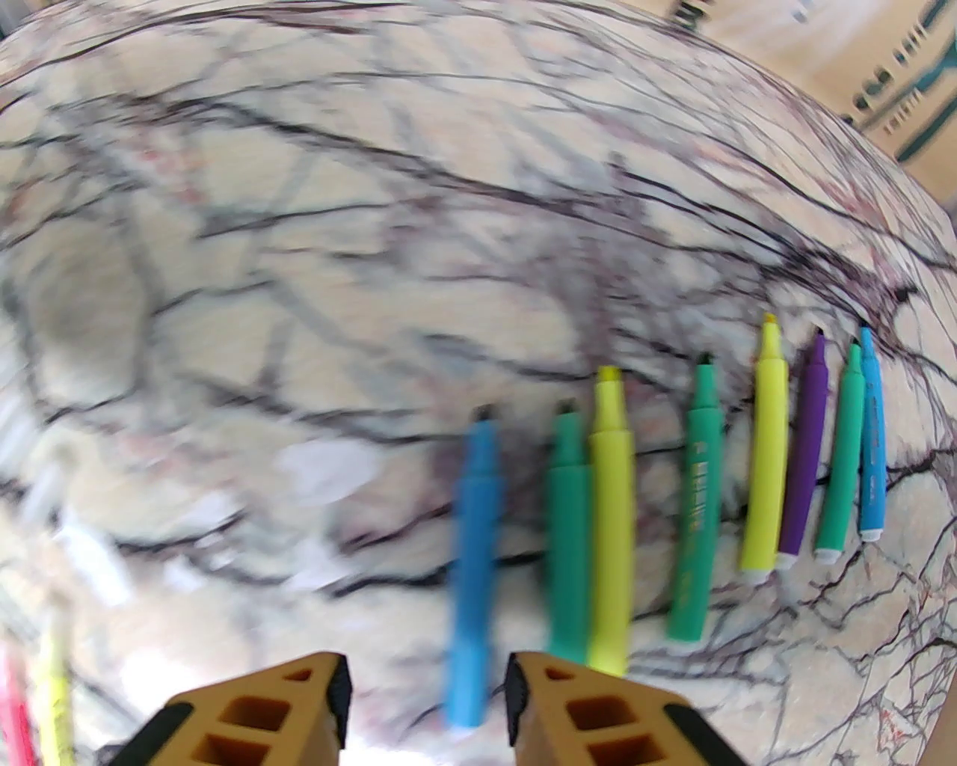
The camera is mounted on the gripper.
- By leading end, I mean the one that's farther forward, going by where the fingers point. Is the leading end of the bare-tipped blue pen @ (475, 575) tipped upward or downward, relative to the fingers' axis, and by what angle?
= Upward by 47°.
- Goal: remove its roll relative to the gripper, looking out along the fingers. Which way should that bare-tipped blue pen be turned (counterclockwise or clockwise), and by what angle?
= Turn it counterclockwise by 5°.
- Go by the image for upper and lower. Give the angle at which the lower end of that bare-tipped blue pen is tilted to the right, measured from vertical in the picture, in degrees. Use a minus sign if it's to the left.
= -4
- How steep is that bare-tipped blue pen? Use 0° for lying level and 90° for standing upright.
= 1°.
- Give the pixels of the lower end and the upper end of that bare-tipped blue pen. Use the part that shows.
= (462, 730) and (482, 413)
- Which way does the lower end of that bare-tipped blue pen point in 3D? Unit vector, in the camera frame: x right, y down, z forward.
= (-0.03, 0.96, -0.29)
